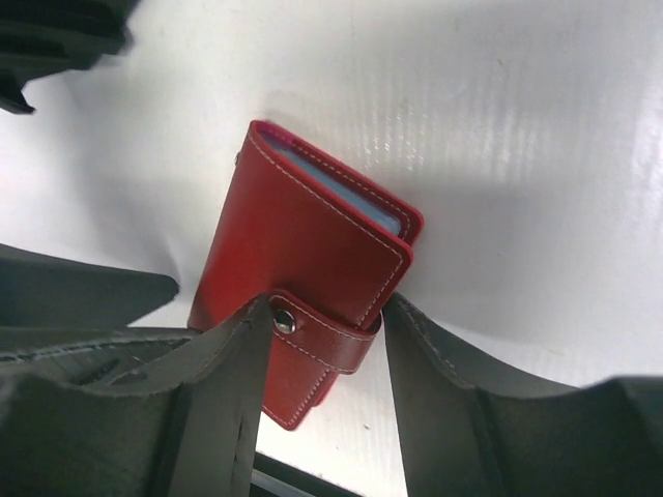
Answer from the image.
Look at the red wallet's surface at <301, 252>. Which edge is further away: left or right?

left

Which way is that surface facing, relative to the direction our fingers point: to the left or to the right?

left

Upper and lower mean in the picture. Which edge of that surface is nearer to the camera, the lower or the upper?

upper

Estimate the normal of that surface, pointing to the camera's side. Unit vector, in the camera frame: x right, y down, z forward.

[-0.48, 0.23, -0.84]

